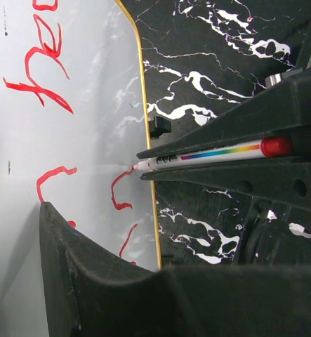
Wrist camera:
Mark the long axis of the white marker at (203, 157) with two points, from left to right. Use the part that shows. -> (133, 166) and (291, 145)
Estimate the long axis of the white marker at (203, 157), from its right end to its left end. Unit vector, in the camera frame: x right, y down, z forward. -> (-0.60, 0.07, 0.79)
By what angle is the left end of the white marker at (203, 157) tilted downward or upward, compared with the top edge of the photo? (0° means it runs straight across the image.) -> 8° down
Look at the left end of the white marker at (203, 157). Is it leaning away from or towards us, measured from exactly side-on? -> away
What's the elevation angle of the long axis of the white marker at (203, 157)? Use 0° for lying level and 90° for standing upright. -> 75°
